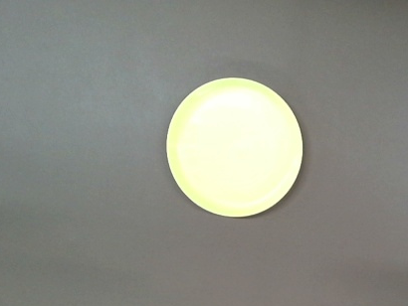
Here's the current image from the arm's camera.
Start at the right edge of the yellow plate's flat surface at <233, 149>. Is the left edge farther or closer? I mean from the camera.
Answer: Farther.
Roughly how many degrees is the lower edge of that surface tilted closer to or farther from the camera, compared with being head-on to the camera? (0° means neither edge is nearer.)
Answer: 2 degrees closer.
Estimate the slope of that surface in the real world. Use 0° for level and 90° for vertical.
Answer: 1 degree.
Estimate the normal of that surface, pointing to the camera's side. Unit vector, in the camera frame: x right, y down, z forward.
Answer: [-0.22, -0.03, -0.97]
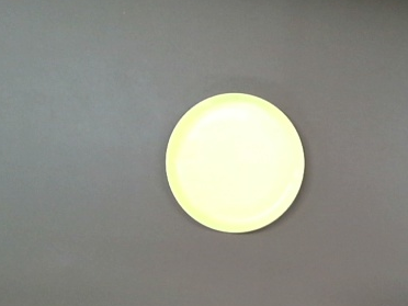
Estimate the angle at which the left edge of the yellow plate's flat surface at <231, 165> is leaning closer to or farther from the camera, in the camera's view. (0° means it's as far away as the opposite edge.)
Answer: 7 degrees farther.
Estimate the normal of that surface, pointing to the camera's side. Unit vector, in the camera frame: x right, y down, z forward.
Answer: [-0.18, -0.06, -0.98]
